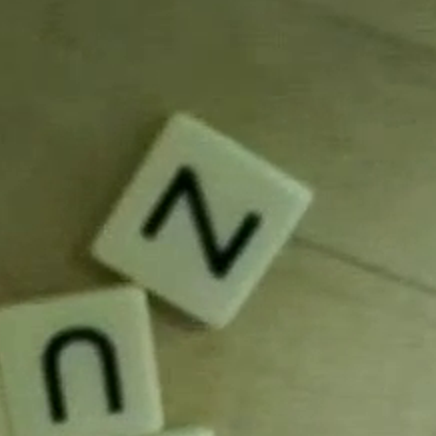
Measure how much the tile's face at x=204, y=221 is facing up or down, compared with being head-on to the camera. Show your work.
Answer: Normal (right, down, forward): [0.10, 0.17, -0.98]
Result: down by 10°
